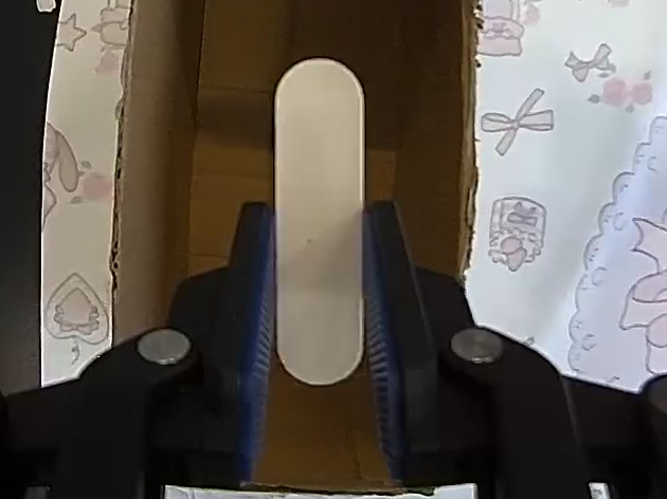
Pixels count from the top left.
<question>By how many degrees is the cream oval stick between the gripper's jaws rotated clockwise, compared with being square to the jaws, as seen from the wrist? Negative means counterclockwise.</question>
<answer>0</answer>
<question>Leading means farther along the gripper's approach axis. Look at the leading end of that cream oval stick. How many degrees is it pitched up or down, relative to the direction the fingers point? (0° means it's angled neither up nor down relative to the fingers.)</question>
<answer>Up by 67 degrees</answer>
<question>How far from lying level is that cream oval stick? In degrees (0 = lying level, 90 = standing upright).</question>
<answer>1 degree</answer>
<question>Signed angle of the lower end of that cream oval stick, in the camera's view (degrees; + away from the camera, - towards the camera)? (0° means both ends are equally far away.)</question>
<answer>7</answer>
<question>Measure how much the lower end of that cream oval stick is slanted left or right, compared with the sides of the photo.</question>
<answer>0 degrees</answer>
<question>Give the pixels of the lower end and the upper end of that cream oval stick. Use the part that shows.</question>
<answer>[316, 385] and [318, 58]</answer>
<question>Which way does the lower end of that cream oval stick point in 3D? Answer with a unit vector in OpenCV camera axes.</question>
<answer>(-0.01, 0.99, 0.16)</answer>
